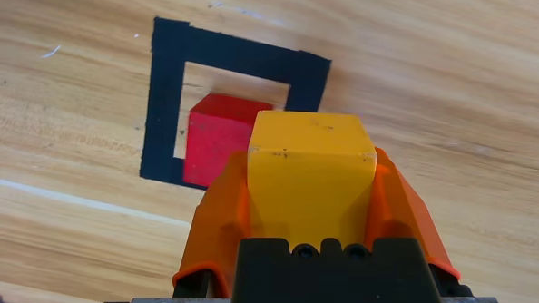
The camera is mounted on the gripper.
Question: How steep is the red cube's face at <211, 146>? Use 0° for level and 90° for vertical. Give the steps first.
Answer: Normal (right, down, forward): x=-0.11, y=0.39, z=-0.92
Up: x=-0.09, y=0.38, z=-0.92
Result: 1°

